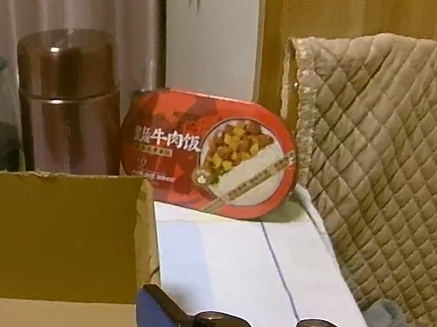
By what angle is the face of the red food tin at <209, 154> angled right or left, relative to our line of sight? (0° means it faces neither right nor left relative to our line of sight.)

left by 13°

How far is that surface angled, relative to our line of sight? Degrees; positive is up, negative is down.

-8

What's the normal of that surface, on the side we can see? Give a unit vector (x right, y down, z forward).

(-0.20, 0.16, -0.97)

